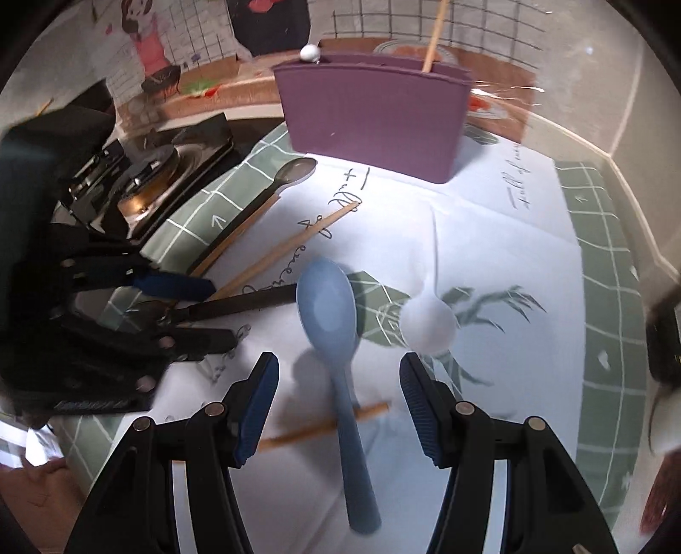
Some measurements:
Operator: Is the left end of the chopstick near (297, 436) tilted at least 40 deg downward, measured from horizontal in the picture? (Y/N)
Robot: N
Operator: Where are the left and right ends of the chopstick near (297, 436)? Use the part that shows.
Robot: (256, 447) and (338, 422)
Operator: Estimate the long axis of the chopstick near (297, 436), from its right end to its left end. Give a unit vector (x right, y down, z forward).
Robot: [-0.93, 0.35, -0.12]
